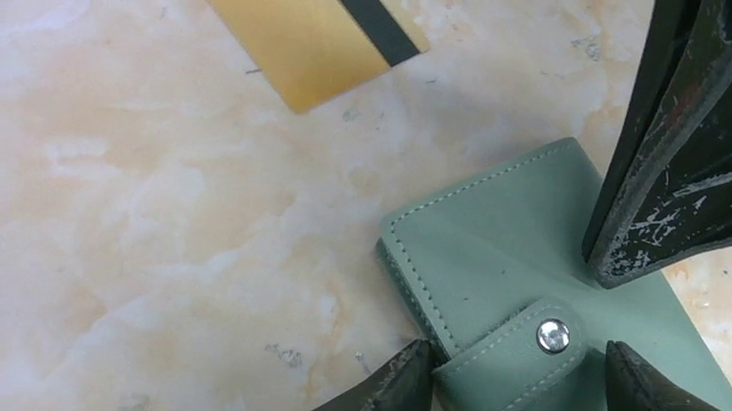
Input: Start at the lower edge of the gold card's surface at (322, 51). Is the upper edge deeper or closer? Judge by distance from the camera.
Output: deeper
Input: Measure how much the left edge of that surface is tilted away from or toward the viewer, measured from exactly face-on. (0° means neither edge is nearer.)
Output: away from the viewer by 4 degrees
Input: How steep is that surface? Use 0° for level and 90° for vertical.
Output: 0 degrees
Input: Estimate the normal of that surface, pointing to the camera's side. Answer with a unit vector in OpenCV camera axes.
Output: (-0.01, -0.37, -0.93)
